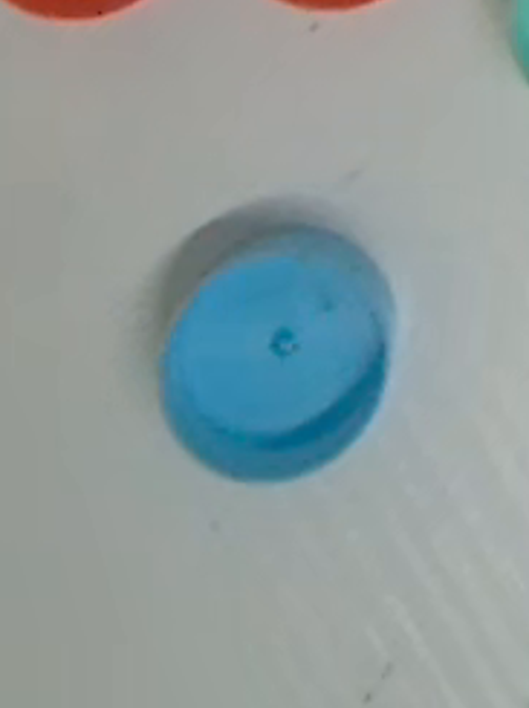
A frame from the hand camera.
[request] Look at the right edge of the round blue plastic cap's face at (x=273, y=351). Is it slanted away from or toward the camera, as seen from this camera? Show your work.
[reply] Normal (right, down, forward): [-0.19, 0.39, -0.90]
Result: Toward.
